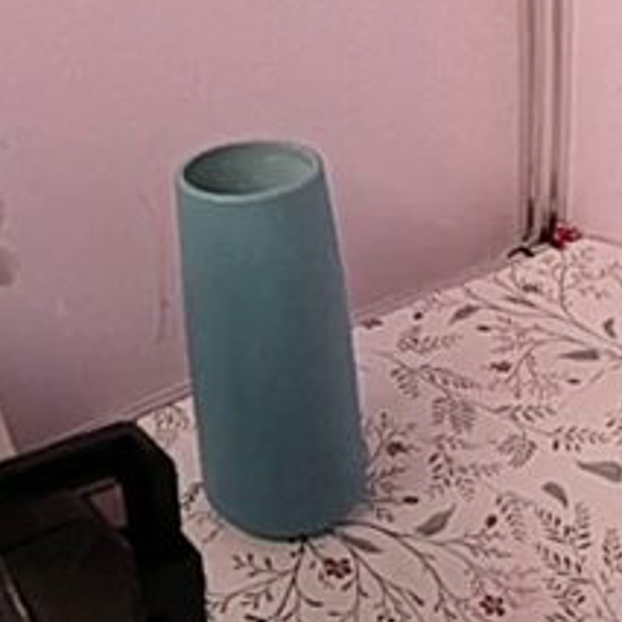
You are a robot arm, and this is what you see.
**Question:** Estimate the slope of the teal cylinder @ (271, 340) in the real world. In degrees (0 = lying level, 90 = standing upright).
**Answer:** 86°

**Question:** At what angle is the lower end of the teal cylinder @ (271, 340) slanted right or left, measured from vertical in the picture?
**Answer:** right by 8°

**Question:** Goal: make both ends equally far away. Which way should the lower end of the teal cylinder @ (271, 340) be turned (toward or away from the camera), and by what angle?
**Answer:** turn it toward the camera by 32°

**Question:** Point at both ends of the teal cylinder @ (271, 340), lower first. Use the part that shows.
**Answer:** (296, 538) and (241, 142)

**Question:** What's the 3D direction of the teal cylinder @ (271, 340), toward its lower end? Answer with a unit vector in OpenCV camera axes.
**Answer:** [0.09, 0.87, 0.49]

